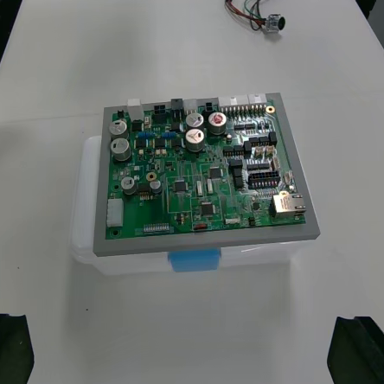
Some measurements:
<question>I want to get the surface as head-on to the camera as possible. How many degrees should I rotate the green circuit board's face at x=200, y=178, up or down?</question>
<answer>turn it down by 28°</answer>
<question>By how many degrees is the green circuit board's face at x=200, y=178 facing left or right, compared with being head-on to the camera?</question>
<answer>left by 2°</answer>
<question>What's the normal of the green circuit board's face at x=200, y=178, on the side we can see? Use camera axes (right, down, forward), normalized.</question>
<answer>(-0.05, -0.43, -0.90)</answer>
